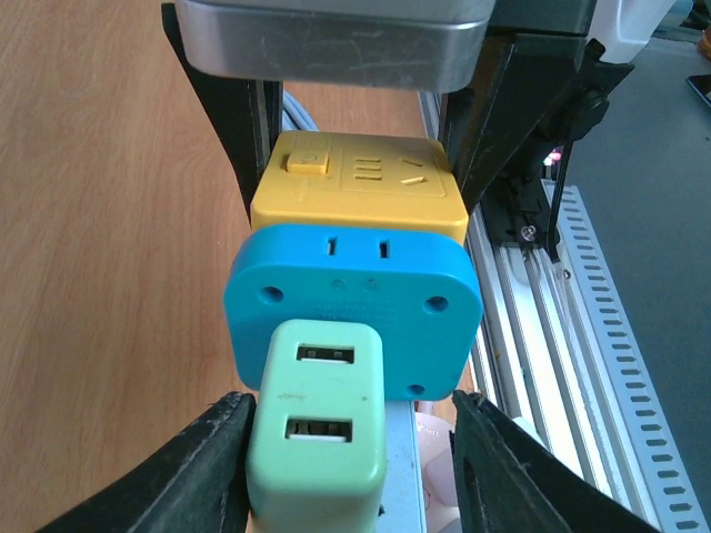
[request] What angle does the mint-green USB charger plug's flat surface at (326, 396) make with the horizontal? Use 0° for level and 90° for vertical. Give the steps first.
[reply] Normal (right, down, forward): [0.06, -0.76, -0.65]
Up: [0.22, -0.46, -0.86]
Result: 23°
